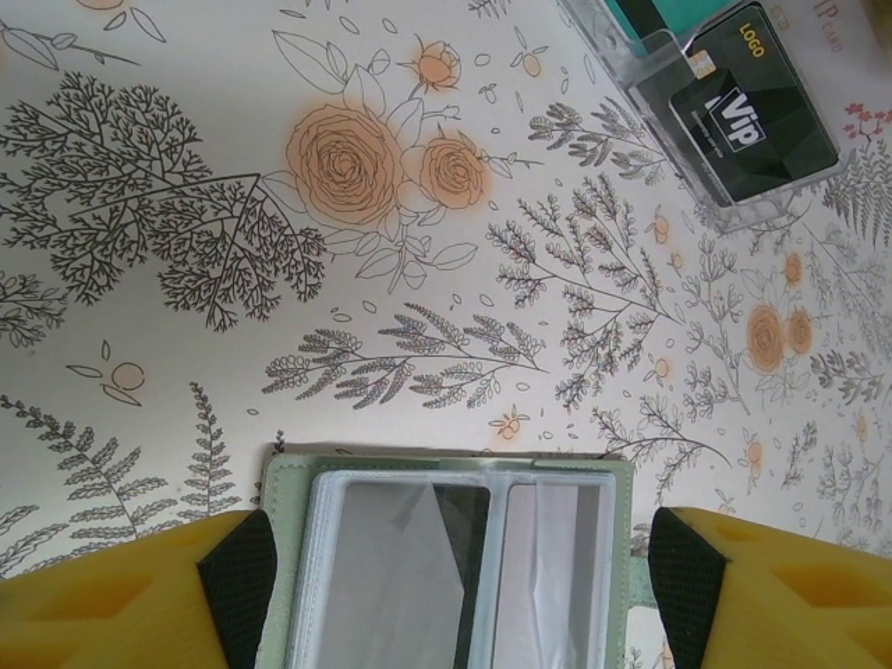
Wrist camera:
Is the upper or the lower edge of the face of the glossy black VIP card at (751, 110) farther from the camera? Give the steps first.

Normal (right, down, forward): x=-0.35, y=0.72, z=-0.60
Result: Lower

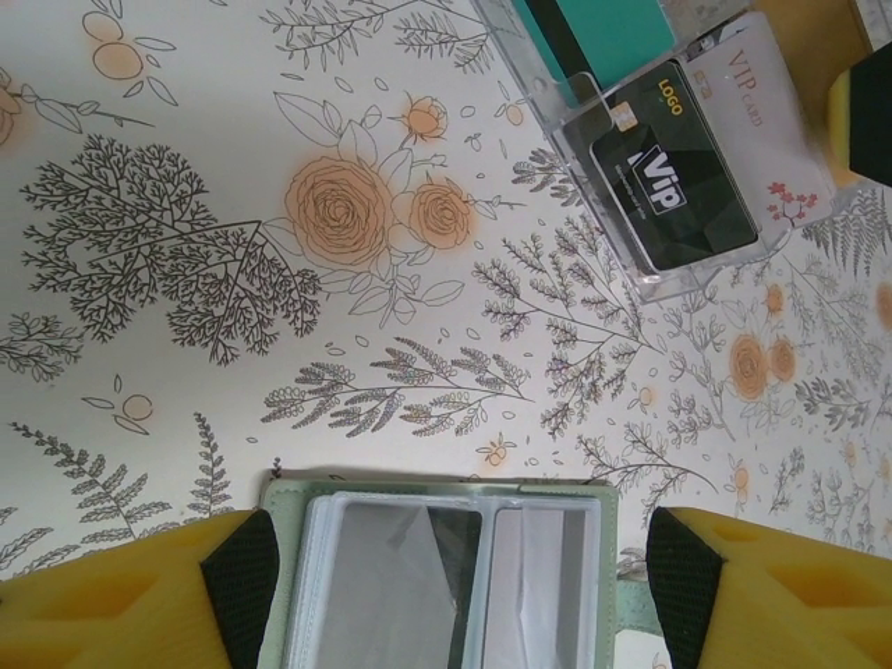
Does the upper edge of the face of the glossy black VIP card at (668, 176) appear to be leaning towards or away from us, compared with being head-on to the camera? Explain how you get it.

Normal (right, down, forward): x=-0.47, y=0.54, z=-0.70
Result: Towards

